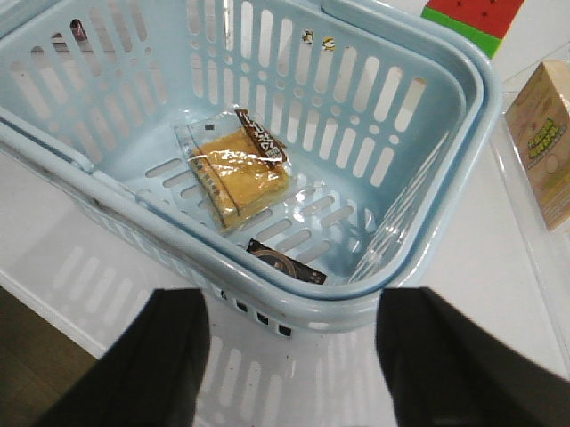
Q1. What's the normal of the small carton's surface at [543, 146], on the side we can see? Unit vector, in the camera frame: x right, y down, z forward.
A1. x=-1.00, y=-0.02, z=-0.09

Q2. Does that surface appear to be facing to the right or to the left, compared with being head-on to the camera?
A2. Left.

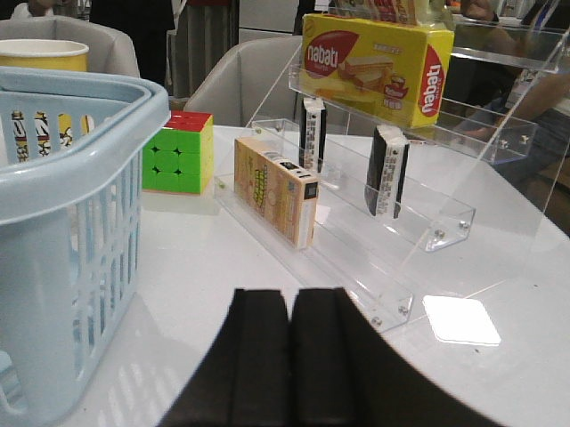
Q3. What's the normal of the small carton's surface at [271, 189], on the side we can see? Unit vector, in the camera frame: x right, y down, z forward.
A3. x=-0.85, y=0.18, z=-0.50

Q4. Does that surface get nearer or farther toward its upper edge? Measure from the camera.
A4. Nearer.

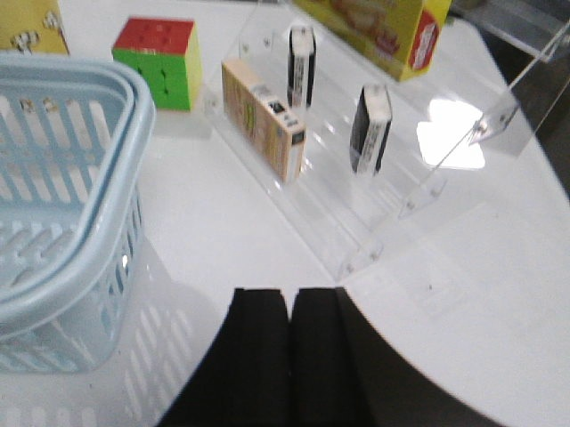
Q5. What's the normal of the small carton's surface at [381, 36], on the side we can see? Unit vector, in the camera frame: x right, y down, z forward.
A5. x=-0.83, y=0.41, z=-0.37

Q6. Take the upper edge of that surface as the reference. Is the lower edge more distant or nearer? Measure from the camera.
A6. More distant.

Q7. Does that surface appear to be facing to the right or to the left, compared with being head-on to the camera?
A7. Left.

